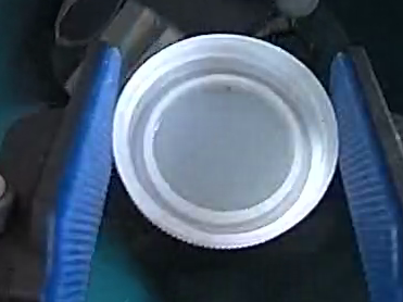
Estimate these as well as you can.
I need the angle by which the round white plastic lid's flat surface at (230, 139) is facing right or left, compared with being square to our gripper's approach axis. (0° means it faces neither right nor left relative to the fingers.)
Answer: Right by 4°
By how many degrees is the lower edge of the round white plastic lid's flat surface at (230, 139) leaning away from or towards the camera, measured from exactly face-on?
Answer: Away by 5°
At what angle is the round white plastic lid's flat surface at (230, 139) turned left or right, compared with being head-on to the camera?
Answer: Right by 4°
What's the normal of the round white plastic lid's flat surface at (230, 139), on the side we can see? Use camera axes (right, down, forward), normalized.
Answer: [0.03, 0.10, -0.99]
